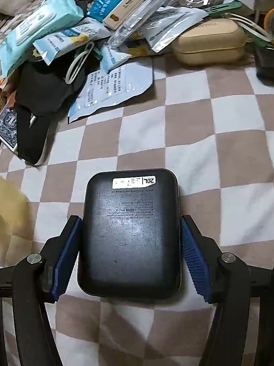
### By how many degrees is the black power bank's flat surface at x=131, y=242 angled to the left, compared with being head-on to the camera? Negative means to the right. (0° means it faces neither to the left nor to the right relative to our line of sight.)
13

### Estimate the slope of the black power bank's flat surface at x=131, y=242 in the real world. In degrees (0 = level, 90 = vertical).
8 deg

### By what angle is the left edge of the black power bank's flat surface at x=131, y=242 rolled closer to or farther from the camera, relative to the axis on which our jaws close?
farther from the camera by 14 deg

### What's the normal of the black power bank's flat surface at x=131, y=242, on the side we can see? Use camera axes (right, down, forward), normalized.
(-0.21, -0.33, -0.92)

